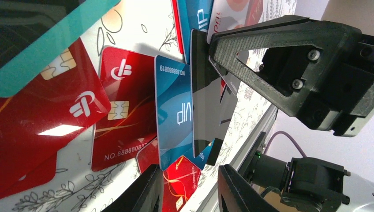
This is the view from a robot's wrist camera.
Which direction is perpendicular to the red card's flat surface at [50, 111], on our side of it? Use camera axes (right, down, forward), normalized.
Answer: (0.83, 0.25, -0.50)
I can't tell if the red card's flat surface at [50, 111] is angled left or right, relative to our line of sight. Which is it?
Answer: right
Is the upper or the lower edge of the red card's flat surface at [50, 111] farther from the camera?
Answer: lower
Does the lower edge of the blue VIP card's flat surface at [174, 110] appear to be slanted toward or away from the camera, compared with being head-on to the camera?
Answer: away
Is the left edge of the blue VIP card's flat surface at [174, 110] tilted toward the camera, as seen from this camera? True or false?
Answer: true
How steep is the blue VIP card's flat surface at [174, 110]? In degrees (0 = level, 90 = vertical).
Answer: 3°
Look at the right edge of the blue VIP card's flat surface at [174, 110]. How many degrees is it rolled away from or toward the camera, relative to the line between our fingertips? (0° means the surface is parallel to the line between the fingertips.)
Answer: away by 59°
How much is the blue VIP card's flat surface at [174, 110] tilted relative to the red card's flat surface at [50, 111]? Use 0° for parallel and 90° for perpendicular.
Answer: 3°
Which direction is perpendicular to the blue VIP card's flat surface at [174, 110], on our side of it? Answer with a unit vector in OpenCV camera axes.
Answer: (0.85, 0.20, -0.48)
